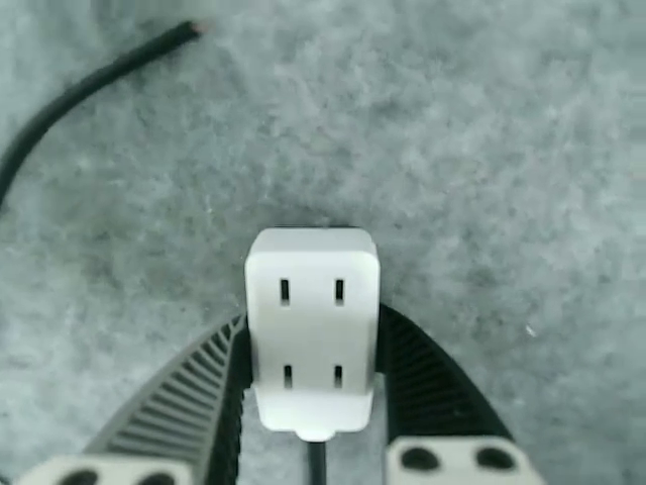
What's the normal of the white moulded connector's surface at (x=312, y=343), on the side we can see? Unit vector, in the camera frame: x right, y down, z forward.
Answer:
[-0.06, 0.34, -0.94]
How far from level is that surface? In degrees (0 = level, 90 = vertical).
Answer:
3°
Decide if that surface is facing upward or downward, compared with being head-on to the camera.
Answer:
downward
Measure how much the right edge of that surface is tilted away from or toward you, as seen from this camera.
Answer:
6° toward me
